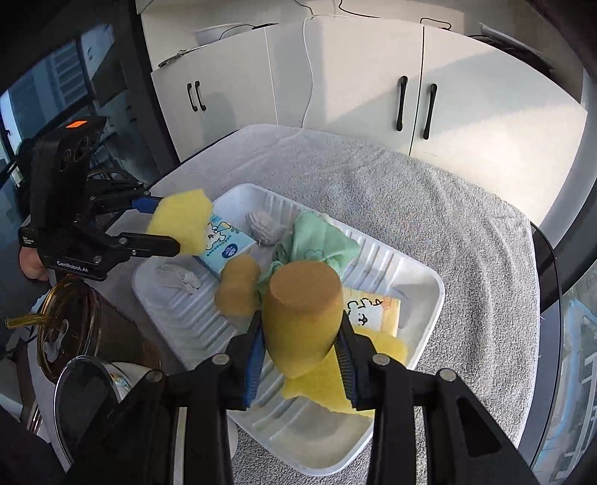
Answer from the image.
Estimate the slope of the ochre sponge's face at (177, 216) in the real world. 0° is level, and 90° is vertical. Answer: 4 deg
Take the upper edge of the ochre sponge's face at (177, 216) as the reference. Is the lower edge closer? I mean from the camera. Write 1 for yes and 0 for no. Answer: 1
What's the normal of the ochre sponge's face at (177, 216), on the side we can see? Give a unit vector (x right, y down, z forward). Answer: [-0.03, -0.62, -0.78]
